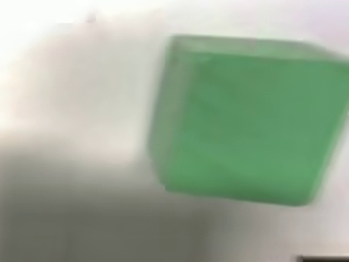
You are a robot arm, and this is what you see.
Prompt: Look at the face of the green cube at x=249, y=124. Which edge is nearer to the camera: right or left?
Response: Left.

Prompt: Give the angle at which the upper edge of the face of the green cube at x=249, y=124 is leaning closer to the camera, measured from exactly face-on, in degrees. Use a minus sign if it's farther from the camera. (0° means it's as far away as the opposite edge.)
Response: 16

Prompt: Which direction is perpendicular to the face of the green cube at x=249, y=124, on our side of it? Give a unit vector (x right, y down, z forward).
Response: (0.17, 0.27, -0.95)

